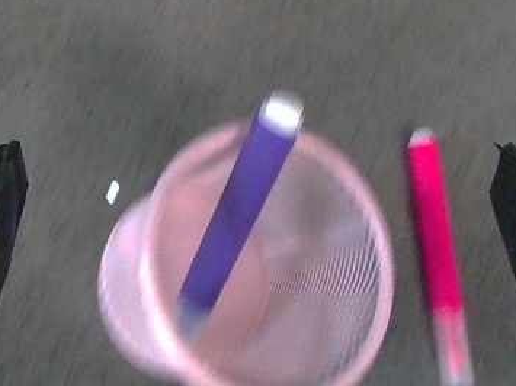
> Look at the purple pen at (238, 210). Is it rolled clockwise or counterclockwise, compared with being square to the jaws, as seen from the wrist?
clockwise
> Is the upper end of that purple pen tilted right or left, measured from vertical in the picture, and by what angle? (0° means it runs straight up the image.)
right by 25°
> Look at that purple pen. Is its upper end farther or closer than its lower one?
closer
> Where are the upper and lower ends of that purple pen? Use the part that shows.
(292, 95) and (179, 336)
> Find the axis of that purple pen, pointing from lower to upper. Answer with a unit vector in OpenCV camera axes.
[0.38, -0.77, -0.51]
